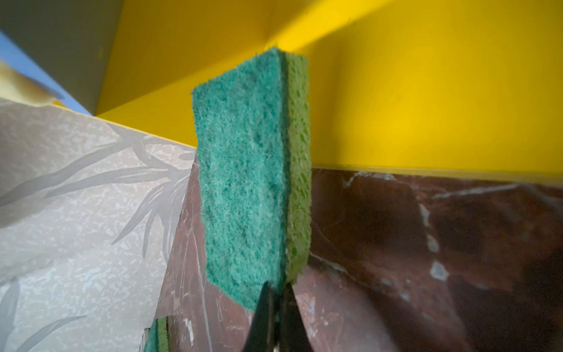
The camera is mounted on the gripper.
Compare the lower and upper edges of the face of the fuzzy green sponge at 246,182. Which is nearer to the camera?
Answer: the upper edge
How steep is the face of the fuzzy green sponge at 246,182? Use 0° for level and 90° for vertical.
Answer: 21°
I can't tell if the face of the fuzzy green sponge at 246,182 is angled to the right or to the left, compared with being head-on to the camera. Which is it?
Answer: to the left
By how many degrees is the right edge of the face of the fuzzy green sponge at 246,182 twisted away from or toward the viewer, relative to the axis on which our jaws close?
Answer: 43° toward the viewer
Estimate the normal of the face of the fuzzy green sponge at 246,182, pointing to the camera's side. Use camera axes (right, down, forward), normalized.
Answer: [-0.65, 0.09, -0.76]
